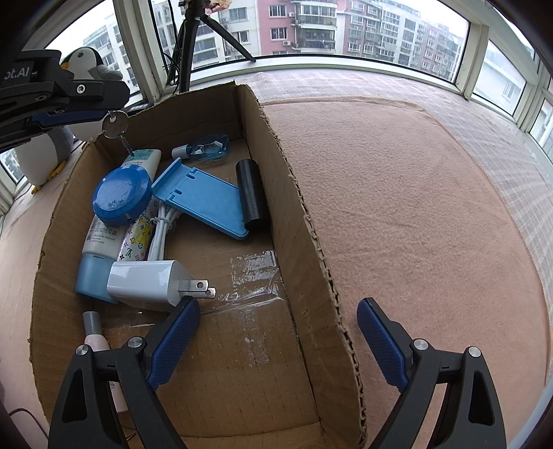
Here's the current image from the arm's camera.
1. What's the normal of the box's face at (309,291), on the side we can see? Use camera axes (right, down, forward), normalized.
(-0.97, 0.13, -0.22)
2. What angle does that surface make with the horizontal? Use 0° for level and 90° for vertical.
81°.
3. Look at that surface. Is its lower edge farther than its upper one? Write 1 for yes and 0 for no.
1
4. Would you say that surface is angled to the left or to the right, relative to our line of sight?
Left.
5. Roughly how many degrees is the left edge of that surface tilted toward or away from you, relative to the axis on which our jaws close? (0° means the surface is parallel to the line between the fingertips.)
Away by 75°.
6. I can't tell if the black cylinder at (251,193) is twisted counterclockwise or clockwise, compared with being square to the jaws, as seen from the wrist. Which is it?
CCW.
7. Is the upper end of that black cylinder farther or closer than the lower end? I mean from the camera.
Farther.
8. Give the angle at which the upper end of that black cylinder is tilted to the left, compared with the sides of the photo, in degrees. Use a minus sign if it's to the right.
10
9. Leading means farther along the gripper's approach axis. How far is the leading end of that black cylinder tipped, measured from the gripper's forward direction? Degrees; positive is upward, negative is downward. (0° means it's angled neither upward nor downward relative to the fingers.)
55
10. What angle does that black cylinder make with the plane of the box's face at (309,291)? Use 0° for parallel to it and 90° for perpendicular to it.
0°.
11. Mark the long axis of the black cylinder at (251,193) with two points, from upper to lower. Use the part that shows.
(245,158) and (258,228)
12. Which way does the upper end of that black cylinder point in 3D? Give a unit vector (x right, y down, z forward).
(-0.21, -0.89, 0.41)
